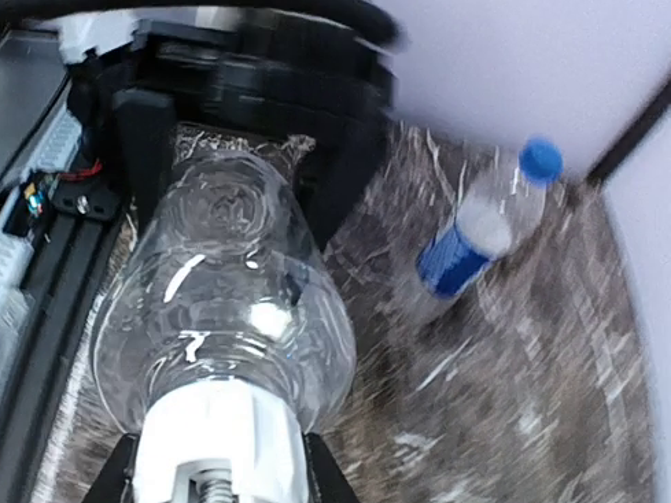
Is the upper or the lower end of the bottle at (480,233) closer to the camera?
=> Upper.
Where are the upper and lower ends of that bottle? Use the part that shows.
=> (554,146) and (401,314)
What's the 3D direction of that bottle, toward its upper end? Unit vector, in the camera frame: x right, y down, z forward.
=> (0.38, -0.56, -0.73)
